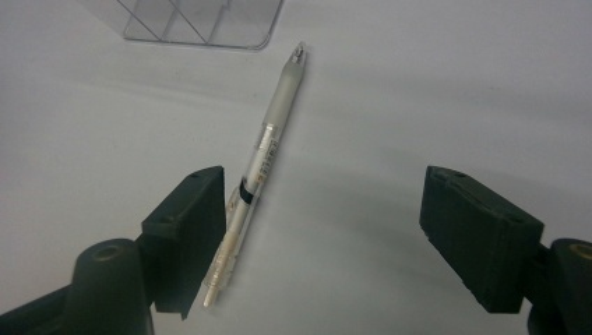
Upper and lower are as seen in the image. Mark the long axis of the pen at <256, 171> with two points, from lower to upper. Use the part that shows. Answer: <208, 307> and <303, 42>
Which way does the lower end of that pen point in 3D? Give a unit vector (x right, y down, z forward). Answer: (-0.32, 0.94, -0.15)
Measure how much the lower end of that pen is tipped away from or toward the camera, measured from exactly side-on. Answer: toward by 7 degrees
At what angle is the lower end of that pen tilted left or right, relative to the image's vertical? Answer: left by 20 degrees
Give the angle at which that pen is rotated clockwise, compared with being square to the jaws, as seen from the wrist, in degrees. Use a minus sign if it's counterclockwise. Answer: 20
